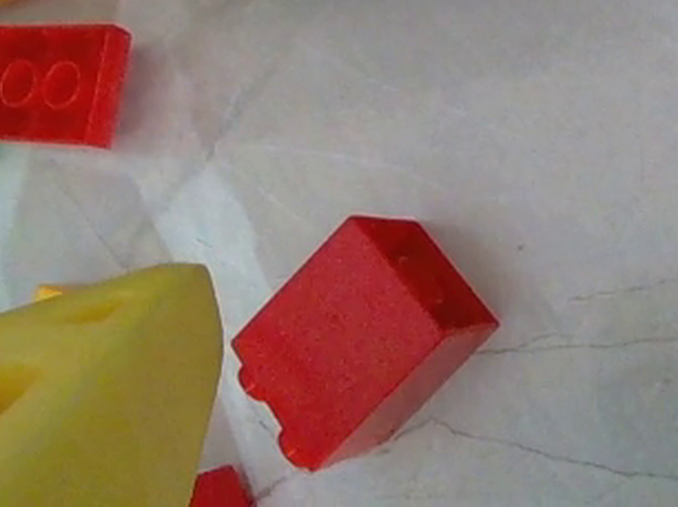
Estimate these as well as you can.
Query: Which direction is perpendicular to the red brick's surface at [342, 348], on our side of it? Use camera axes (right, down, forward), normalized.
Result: x=-0.50, y=-0.02, z=-0.87
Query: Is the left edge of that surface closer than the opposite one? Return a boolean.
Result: False
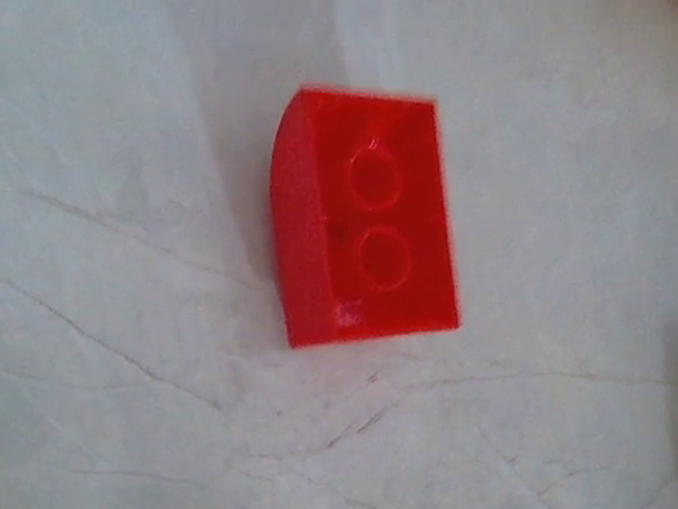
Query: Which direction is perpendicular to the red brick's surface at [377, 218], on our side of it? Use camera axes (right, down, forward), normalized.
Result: x=0.45, y=-0.15, z=-0.88
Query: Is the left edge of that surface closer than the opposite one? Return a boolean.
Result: True
